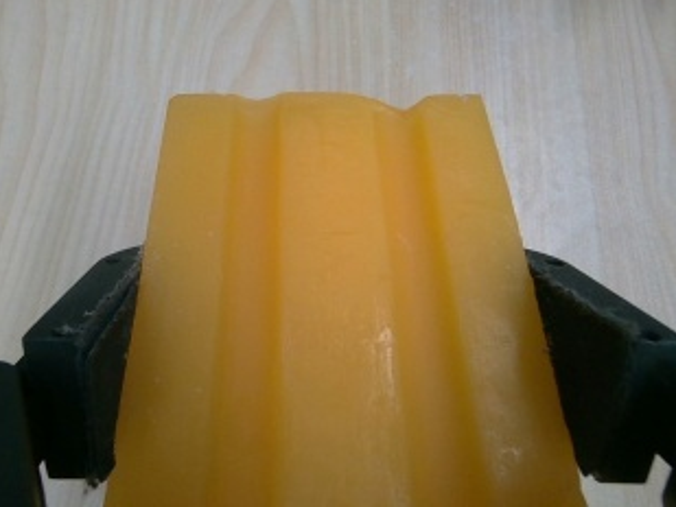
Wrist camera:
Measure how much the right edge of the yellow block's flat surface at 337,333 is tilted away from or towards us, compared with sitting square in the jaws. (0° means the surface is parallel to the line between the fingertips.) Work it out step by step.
Normal (right, down, forward): [0.08, -0.37, -0.93]
Line between the fingertips: [0.99, 0.00, 0.11]
Result: 1° towards
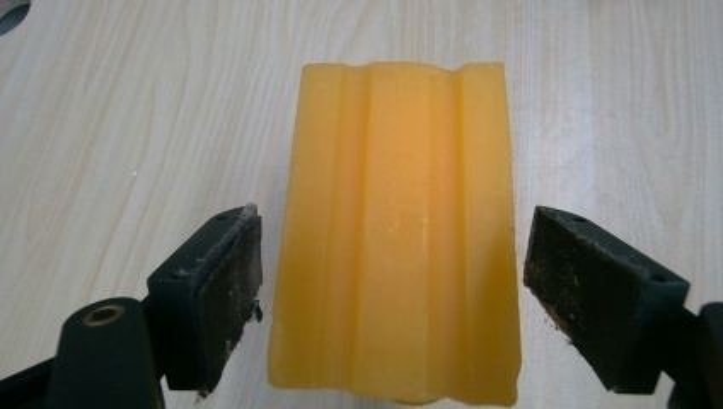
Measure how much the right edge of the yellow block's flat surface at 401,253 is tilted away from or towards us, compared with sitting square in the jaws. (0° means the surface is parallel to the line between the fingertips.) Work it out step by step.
Normal (right, down, forward): [-0.09, -0.31, -0.95]
Line between the fingertips: [1.00, 0.00, 0.00]
Result: 5° towards
